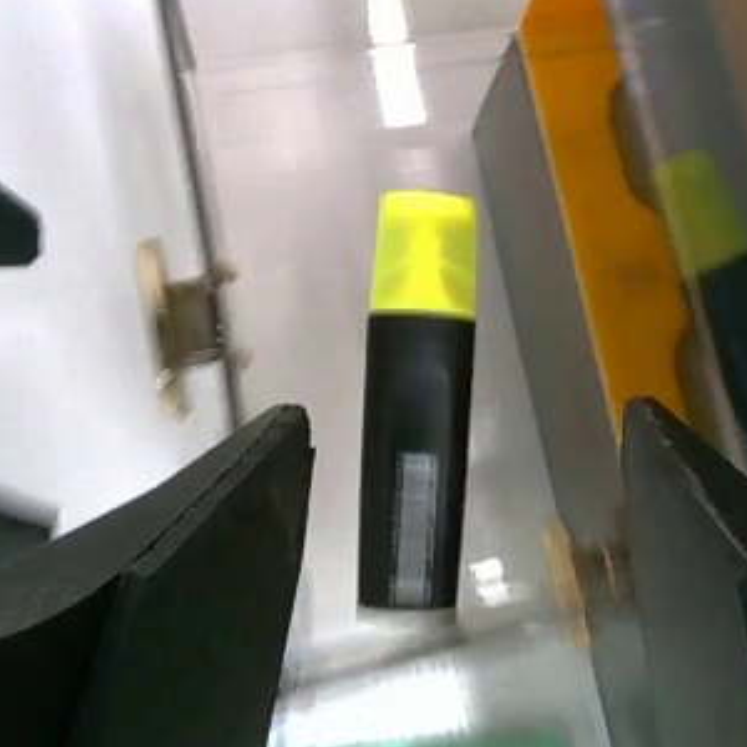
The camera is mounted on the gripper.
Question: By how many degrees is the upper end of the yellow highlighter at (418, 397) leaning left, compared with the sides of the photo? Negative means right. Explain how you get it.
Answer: Ends: upper (427, 194); lower (409, 609)
Result: -3

